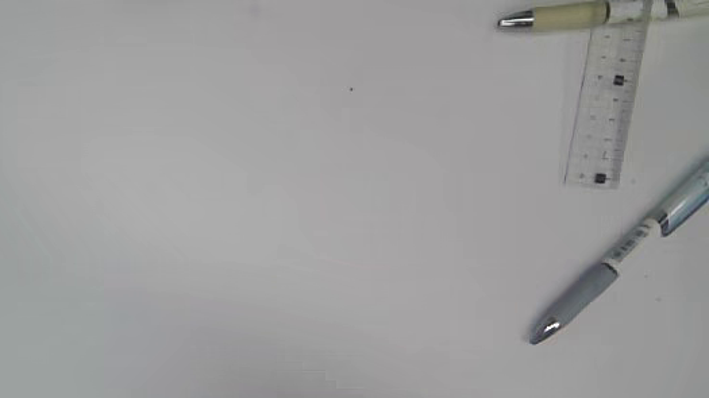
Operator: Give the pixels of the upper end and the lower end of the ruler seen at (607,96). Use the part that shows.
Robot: (627,0) and (588,186)
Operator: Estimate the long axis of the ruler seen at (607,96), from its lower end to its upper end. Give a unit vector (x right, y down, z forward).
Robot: x=0.18, y=-0.97, z=0.13
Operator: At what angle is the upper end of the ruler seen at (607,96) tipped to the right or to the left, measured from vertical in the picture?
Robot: 12 deg right.
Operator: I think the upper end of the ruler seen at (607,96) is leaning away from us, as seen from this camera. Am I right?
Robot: Yes.
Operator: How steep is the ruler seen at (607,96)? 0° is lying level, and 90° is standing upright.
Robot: 0 deg.
